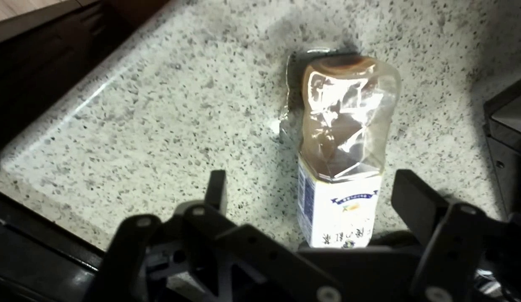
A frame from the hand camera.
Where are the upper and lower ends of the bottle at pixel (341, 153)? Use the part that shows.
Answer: (352, 54) and (331, 250)
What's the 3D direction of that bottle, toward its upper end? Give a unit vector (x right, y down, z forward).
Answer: (-0.01, -0.93, -0.38)
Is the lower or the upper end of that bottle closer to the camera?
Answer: The upper end
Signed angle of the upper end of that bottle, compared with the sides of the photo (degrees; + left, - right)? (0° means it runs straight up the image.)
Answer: -6
